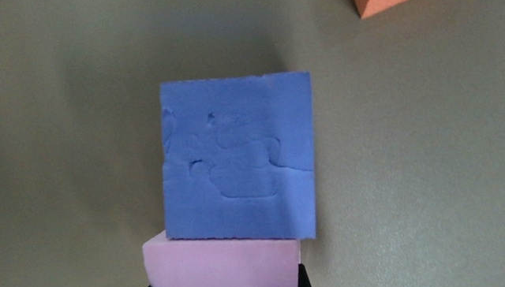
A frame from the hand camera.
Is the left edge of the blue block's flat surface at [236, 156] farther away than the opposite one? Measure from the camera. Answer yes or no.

Yes

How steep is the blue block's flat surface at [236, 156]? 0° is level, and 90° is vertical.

2°

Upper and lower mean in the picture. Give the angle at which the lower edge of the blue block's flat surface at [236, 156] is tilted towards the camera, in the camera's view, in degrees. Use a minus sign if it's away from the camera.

1

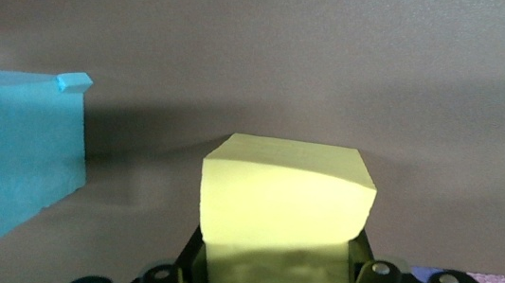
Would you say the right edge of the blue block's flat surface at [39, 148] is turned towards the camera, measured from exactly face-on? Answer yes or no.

No

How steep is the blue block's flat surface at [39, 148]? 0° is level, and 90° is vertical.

89°

